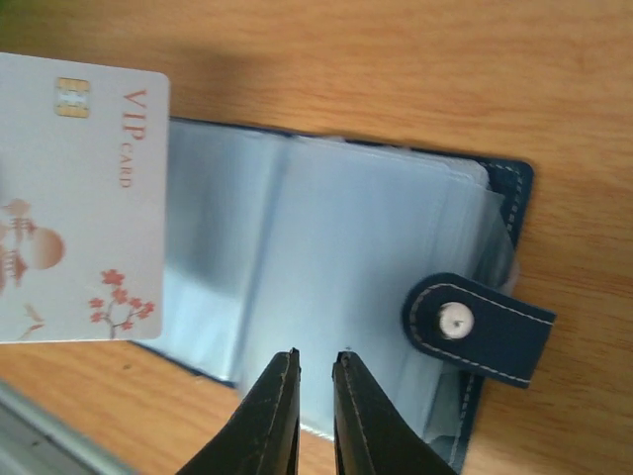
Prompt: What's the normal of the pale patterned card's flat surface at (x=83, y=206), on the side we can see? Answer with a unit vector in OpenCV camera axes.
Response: (0.29, 0.06, -0.96)

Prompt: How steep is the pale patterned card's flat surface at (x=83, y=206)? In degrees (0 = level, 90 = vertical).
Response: 41 degrees

